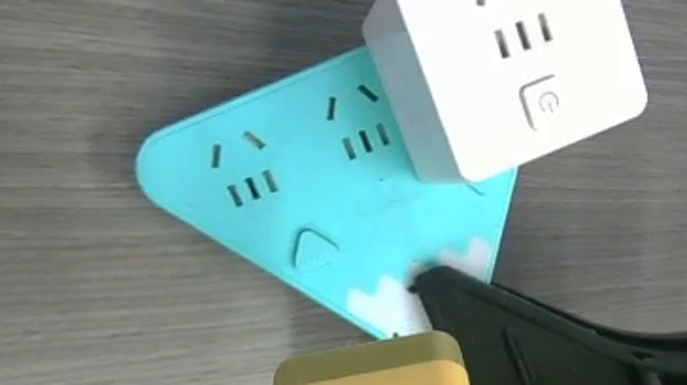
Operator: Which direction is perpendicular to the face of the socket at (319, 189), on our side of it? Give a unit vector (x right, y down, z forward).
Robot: (0.08, 0.04, -1.00)
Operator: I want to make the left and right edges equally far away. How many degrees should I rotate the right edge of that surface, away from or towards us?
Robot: Turn it towards us by 3 deg
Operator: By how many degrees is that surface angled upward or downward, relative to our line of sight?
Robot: Downward by 2 deg
